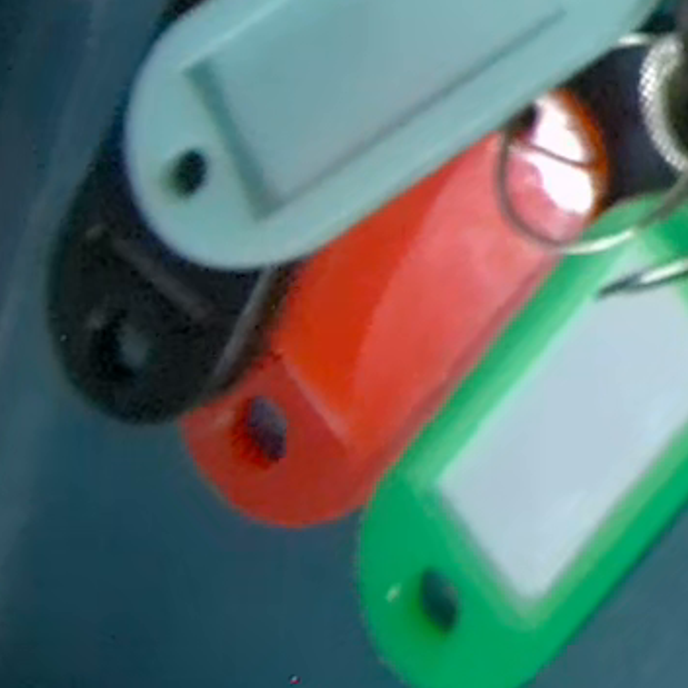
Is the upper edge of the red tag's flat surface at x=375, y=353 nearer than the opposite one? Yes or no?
Yes.
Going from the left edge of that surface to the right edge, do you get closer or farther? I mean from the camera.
Closer.
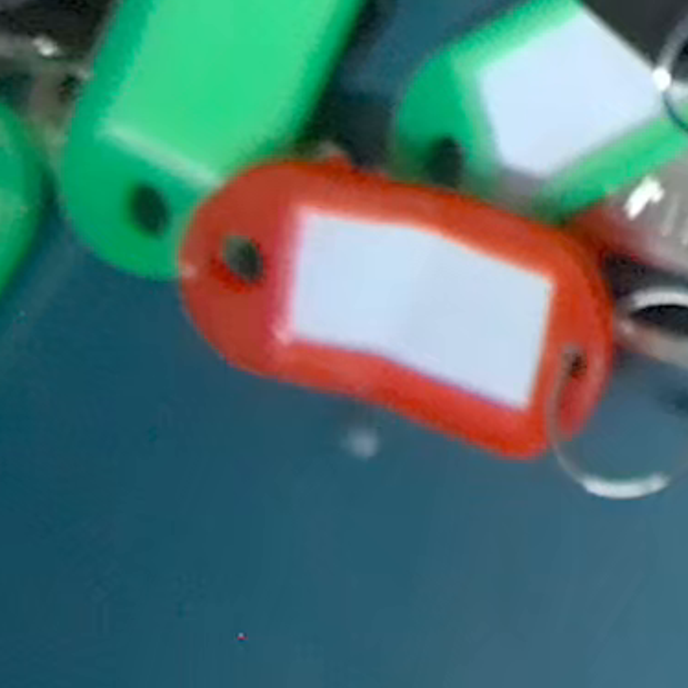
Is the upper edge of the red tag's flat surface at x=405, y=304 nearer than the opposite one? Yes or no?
Yes.
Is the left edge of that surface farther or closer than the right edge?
Farther.
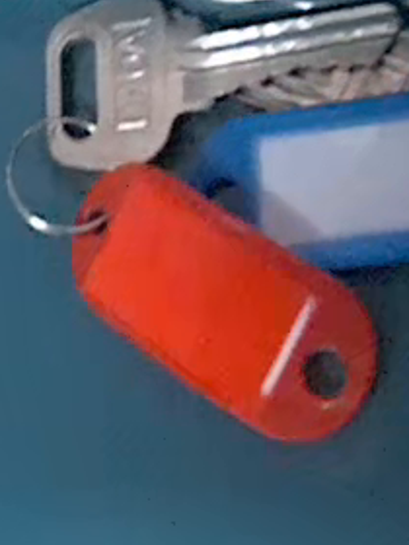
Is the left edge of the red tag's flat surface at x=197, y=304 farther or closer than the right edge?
Farther.
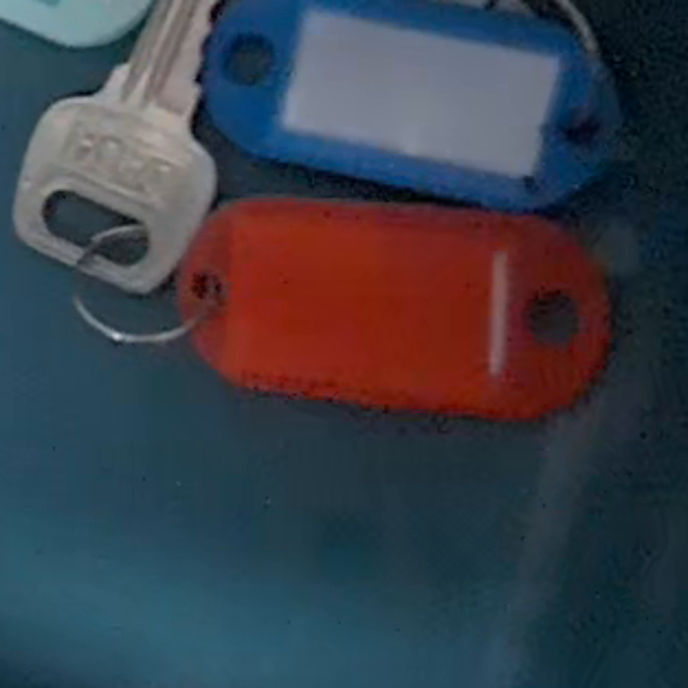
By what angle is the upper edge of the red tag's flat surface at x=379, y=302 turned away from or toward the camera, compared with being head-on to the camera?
7 degrees away.
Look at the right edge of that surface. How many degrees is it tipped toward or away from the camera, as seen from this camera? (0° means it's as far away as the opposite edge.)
3 degrees away.
